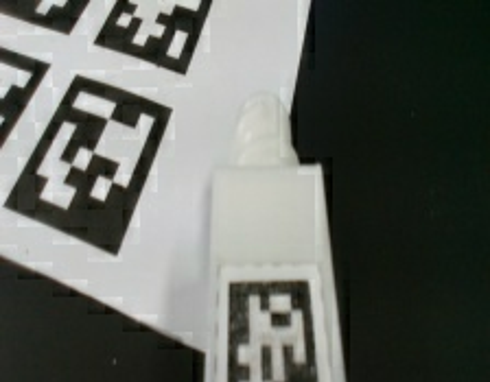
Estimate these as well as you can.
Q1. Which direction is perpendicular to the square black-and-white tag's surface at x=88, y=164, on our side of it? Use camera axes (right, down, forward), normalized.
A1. x=0.00, y=-0.69, z=-0.73

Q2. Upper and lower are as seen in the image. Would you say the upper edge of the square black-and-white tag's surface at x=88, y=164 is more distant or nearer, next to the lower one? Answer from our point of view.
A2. more distant

